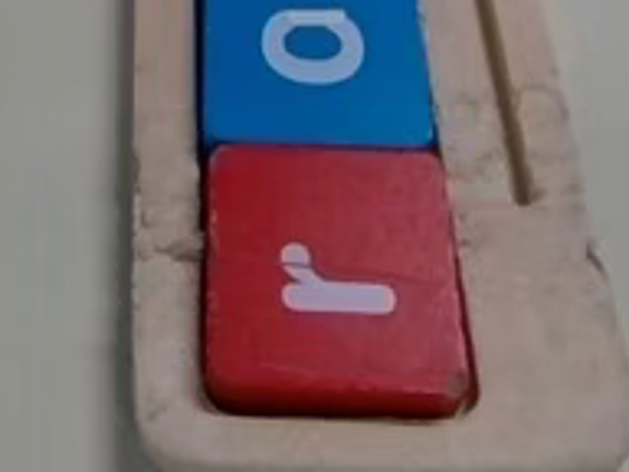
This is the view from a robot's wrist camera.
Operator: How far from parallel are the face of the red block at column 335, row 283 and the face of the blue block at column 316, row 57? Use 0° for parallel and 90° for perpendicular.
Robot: 1°.
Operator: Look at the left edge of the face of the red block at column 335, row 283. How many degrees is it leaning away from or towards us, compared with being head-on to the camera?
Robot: 6° towards.
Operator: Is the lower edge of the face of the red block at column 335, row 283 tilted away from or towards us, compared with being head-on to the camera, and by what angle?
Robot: 22° towards.
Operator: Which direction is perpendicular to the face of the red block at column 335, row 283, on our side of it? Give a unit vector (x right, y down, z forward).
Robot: [0.09, -0.40, -0.91]
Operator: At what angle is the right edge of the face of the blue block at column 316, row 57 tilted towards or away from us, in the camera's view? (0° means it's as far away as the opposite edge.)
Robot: 7° away.
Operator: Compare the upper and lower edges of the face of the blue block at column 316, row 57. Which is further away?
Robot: Upper.
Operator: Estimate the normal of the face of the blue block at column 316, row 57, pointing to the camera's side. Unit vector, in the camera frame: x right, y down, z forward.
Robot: [0.10, -0.42, -0.90]
